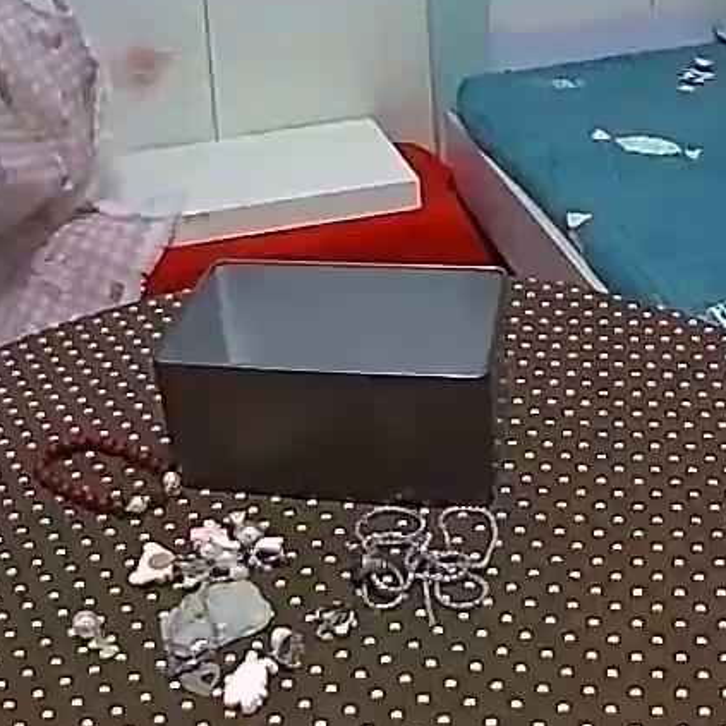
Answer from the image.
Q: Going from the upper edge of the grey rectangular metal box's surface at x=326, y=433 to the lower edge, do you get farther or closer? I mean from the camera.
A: farther
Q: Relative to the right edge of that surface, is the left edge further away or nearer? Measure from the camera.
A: further away
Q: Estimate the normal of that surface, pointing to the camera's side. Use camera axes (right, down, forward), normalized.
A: x=-0.19, y=0.53, z=-0.82
